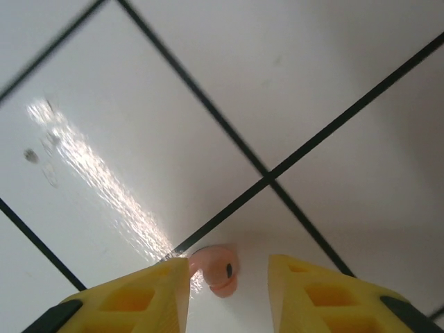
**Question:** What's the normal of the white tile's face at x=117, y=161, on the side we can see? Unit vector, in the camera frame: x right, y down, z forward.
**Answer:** (-0.02, 0.14, -0.99)

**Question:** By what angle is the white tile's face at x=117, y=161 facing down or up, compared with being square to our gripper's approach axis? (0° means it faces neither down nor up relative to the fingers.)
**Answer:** Up by 18 degrees.

